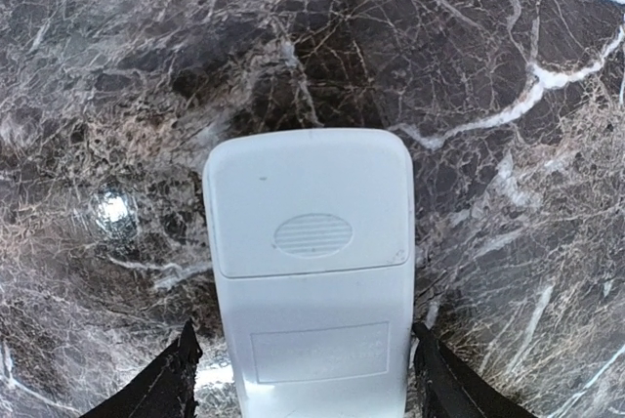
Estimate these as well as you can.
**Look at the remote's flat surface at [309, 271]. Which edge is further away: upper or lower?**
the lower edge

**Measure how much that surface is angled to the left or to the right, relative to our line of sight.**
3 deg to the right

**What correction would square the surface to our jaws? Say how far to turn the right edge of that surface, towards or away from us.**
turn it 2 deg towards us

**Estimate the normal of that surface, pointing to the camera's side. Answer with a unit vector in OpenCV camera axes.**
x=0.06, y=0.15, z=-0.99

